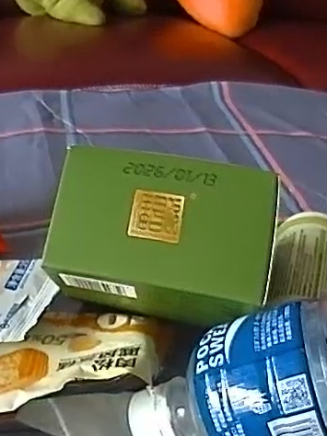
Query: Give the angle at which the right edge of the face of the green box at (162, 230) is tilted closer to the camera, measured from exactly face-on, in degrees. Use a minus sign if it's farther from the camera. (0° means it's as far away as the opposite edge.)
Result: 5
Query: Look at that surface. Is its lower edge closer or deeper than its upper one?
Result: Closer
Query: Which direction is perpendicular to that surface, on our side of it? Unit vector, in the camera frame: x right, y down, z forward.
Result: (-0.09, -0.39, -0.92)
